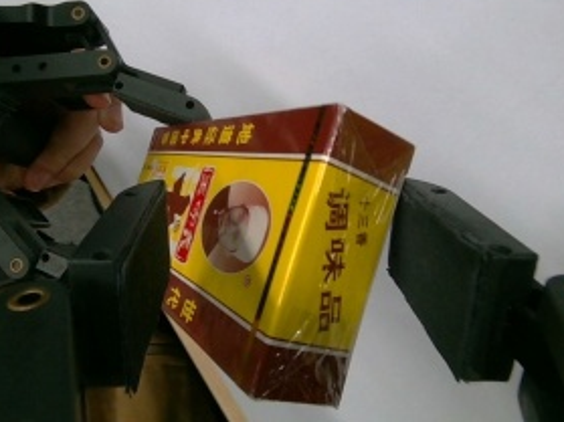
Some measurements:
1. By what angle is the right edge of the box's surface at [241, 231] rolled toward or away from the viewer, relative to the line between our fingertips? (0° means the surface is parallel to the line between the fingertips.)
53 degrees toward
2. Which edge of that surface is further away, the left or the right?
left
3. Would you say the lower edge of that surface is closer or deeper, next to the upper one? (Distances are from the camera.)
closer
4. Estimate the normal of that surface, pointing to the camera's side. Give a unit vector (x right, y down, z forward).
[-0.75, -0.26, -0.61]
